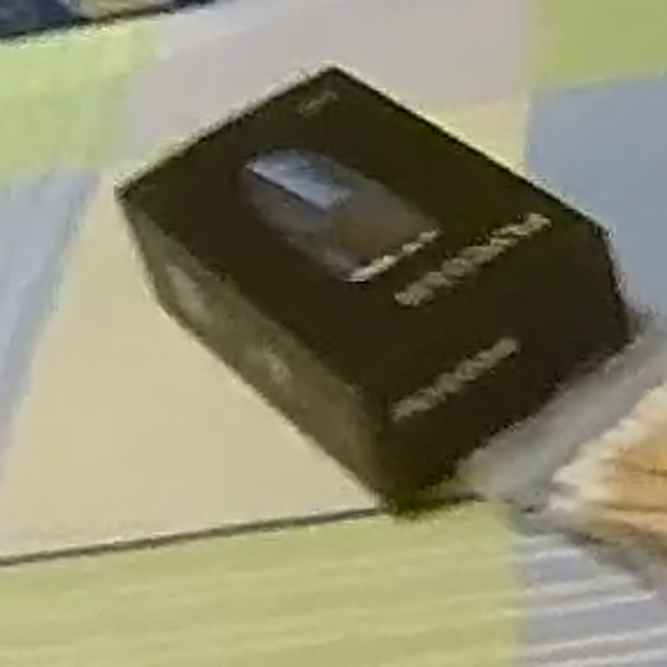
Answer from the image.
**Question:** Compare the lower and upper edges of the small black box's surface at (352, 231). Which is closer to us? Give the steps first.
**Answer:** Normal (right, down, forward): x=-0.23, y=-0.73, z=-0.64
Result: Lower.

